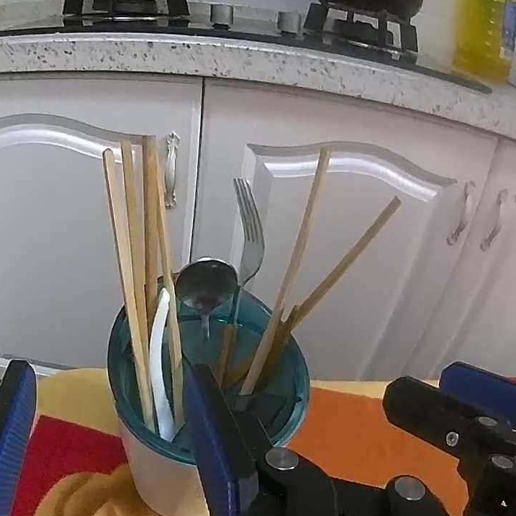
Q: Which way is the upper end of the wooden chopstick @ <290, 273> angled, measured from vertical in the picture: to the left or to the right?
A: to the right
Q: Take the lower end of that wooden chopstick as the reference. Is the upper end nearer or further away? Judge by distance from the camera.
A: nearer
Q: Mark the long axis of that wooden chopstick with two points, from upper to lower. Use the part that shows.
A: <326, 147> and <244, 396>
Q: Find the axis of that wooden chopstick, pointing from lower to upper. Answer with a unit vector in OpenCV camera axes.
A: (0.28, -0.92, -0.28)
